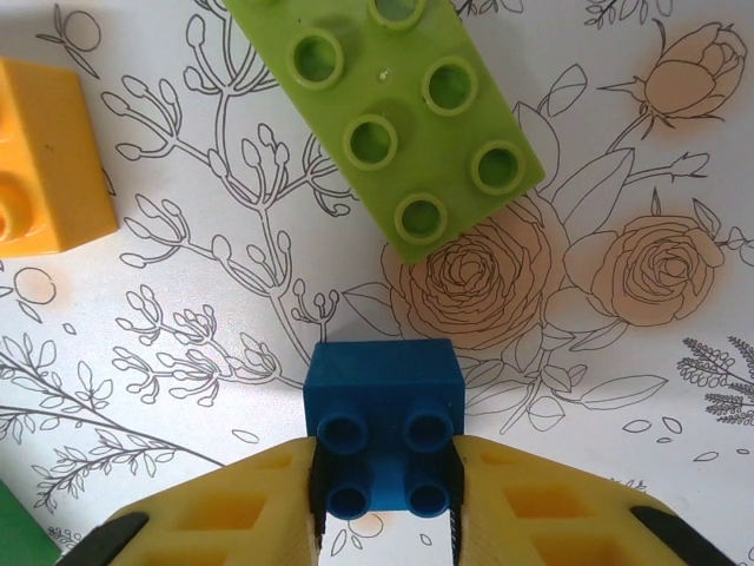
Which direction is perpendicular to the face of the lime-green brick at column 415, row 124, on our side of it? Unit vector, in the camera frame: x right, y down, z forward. x=-0.03, y=0.32, z=-0.95
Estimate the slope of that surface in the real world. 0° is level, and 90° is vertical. 2 deg
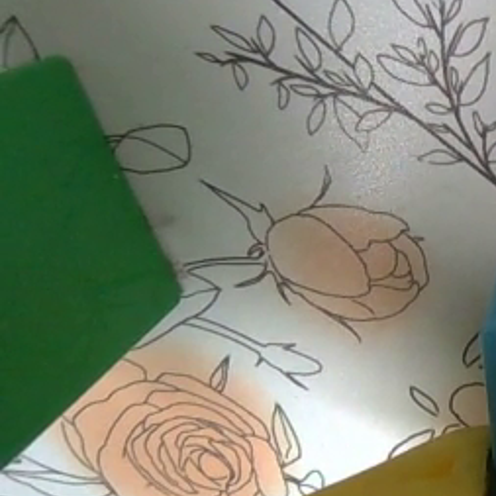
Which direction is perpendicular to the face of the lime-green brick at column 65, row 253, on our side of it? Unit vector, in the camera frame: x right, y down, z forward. x=0.78, y=-0.07, z=-0.63
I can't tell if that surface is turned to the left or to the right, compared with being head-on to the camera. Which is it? right
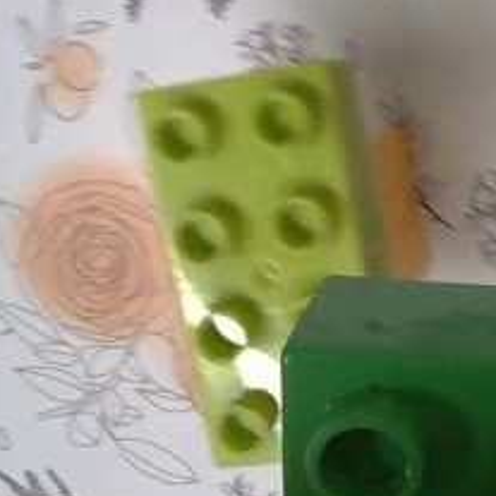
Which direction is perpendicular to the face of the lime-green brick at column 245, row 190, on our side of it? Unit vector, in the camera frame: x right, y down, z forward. x=-0.30, y=0.18, z=-0.94
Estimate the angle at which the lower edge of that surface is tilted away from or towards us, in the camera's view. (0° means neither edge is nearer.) away by 7 deg
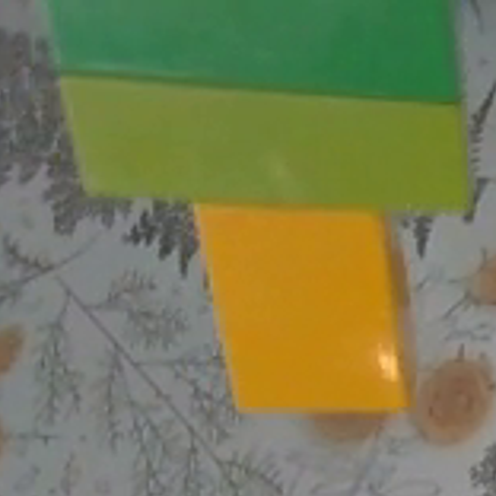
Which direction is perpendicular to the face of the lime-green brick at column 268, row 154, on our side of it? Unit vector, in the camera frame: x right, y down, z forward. x=-0.11, y=0.11, z=-0.99
